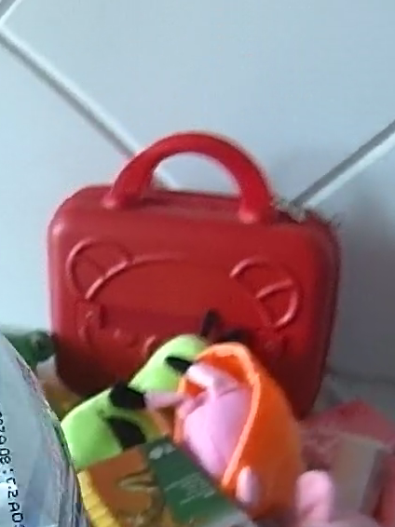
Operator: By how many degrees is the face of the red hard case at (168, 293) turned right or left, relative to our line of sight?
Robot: 15° left
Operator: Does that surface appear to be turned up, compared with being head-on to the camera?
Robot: no
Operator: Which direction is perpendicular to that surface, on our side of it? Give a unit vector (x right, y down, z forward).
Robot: (-0.20, 0.23, -0.95)
